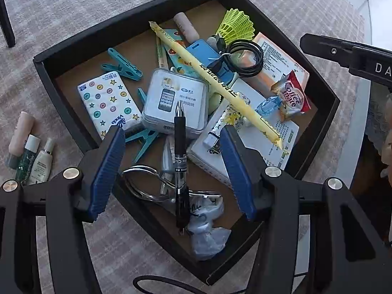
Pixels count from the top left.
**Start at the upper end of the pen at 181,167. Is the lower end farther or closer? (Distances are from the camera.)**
Farther.

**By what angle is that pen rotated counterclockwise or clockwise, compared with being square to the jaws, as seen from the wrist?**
3 deg CCW.

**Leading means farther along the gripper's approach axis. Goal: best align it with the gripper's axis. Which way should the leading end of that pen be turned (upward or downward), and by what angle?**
Turn it 64 deg down.

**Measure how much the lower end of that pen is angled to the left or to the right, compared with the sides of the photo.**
2 deg right.

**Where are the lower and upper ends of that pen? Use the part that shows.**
183,234 and 178,100

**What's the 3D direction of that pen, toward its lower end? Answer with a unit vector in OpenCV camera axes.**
[0.04, 0.99, 0.16]

